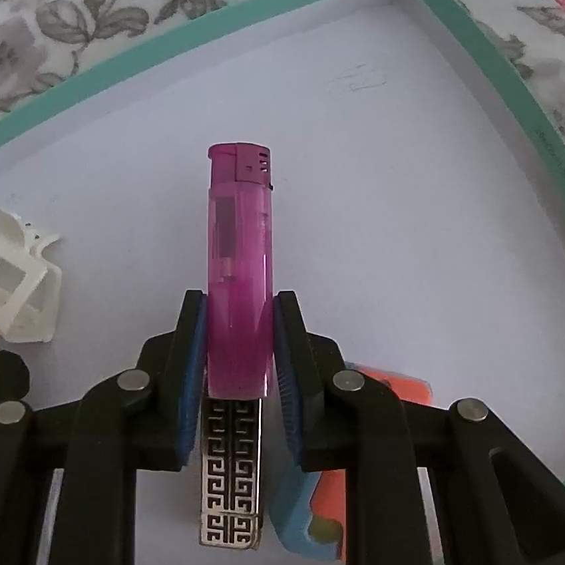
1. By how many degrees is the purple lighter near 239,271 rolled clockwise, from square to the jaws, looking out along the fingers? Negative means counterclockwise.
-1
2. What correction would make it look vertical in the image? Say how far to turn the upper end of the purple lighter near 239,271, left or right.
turn it 1° right
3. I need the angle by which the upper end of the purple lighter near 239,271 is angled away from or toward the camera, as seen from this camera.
7° away
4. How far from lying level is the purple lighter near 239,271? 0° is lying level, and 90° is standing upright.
4°
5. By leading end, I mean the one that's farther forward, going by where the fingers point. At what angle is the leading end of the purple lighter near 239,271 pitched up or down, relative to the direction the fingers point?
58° up
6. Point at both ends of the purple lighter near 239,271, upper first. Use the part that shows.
238,142 and 241,399
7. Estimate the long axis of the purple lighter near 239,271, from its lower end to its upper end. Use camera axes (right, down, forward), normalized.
x=-0.03, y=-1.00, z=0.08
